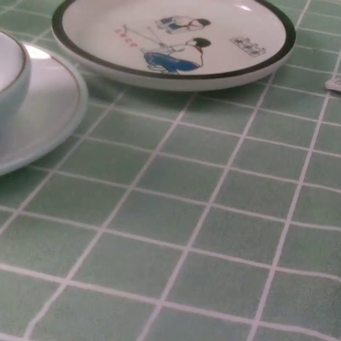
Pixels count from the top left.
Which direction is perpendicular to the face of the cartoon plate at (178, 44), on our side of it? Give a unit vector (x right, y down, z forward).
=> (-0.04, -0.79, -0.61)
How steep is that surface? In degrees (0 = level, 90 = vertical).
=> 1°
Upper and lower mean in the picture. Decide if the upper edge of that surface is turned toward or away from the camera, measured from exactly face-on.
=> Away
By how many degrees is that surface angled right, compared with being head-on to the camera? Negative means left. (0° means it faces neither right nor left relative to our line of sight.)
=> -1
